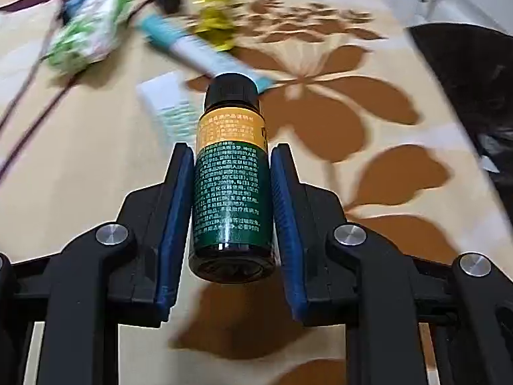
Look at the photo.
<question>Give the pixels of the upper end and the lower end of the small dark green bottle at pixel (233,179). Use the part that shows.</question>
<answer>(233,73) and (233,284)</answer>
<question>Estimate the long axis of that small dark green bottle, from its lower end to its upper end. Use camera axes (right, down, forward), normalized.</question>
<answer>(-0.04, -0.86, 0.51)</answer>
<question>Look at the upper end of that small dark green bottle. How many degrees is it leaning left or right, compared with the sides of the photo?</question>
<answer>0 degrees</answer>
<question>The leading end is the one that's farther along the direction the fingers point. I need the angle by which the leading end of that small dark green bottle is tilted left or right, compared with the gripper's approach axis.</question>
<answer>0 degrees</answer>
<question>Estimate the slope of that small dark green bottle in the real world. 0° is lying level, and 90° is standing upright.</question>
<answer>5 degrees</answer>
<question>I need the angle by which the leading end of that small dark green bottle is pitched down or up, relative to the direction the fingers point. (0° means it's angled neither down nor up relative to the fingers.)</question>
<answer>25 degrees up</answer>
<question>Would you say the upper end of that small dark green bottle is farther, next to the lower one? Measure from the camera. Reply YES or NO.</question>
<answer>YES</answer>
